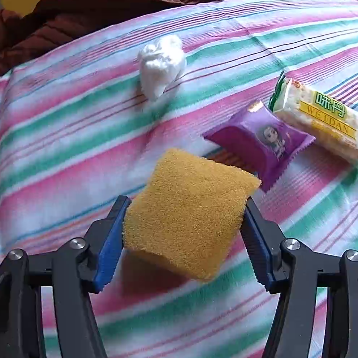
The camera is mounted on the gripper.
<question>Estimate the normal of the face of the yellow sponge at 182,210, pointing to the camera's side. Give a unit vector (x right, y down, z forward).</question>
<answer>x=-0.01, y=-0.38, z=-0.93</answer>
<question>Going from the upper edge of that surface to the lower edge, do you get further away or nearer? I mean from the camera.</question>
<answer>nearer</answer>
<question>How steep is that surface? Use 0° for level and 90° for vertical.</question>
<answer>3°</answer>
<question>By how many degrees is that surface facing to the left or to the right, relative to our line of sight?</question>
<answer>0°</answer>
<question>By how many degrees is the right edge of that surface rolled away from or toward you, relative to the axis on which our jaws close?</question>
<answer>0°</answer>
